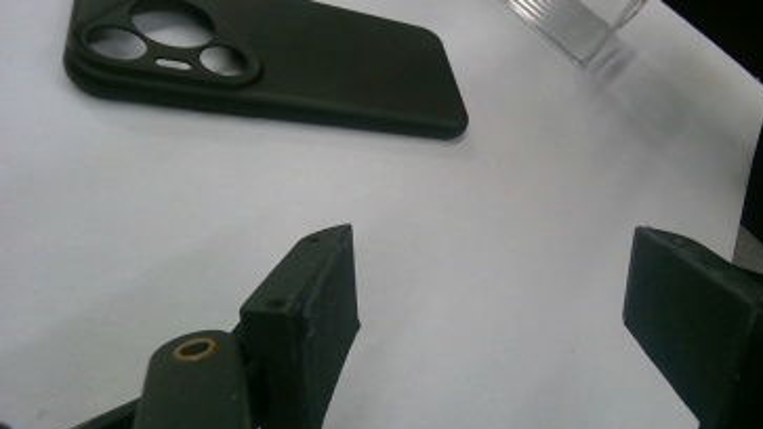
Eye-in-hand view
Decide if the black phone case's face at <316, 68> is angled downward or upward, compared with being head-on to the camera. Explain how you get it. Normal (right, down, forward): (0.31, -0.54, -0.78)
Result: up
